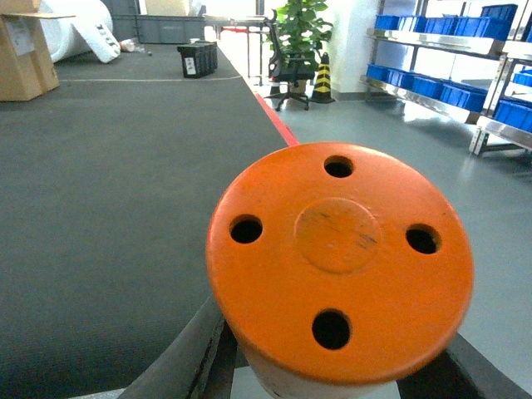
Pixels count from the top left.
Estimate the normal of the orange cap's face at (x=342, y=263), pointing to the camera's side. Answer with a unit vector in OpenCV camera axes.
x=-0.08, y=-0.20, z=-0.98

